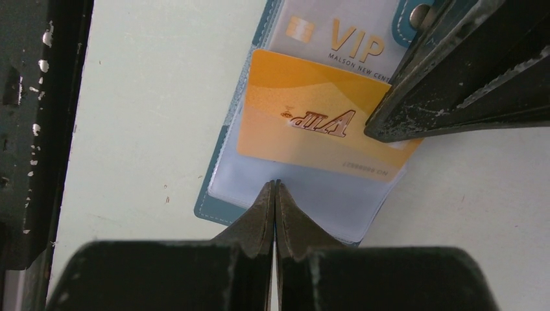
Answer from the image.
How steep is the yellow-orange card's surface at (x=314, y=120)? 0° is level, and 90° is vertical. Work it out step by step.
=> Normal (right, down, forward): x=-0.04, y=0.57, z=-0.82
Up: x=0.06, y=0.39, z=-0.92
Result: 13°
